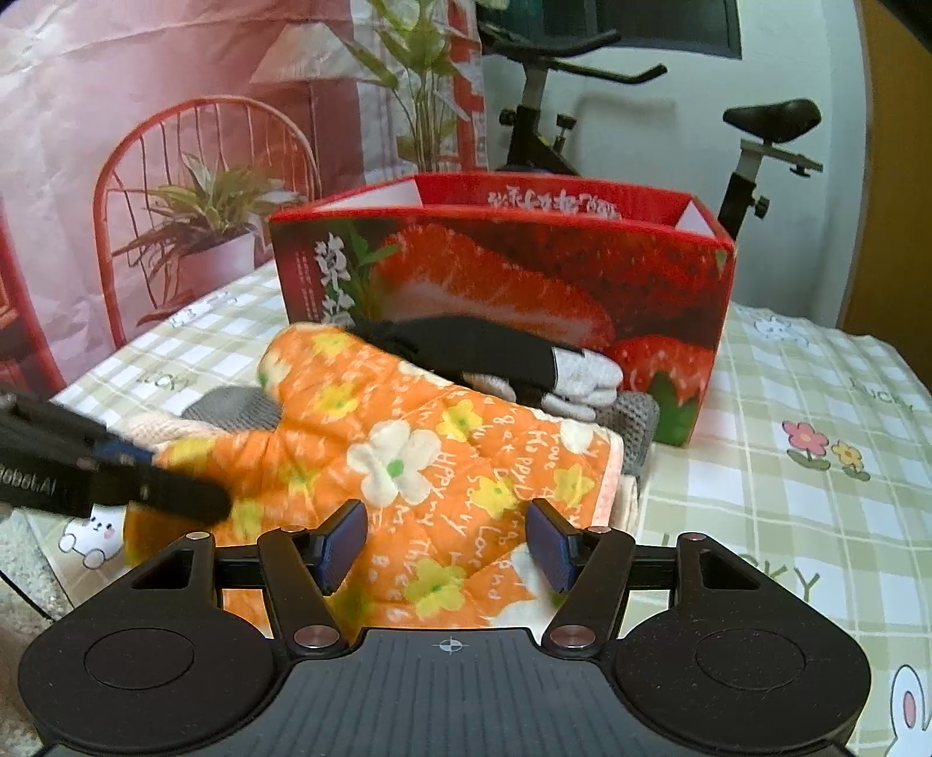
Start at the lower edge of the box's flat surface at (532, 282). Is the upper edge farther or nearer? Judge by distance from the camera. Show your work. Normal (right, down, forward): (-0.40, 0.50, -0.77)
Result: nearer
